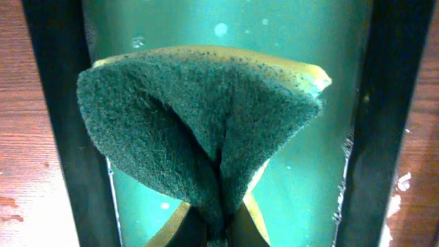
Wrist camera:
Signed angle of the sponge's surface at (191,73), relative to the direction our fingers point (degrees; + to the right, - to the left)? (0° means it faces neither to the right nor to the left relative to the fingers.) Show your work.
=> Normal (right, down, forward): (-0.01, 0.25, -0.97)
Fingers: (0.01, -0.44, 0.90)
Result: 0
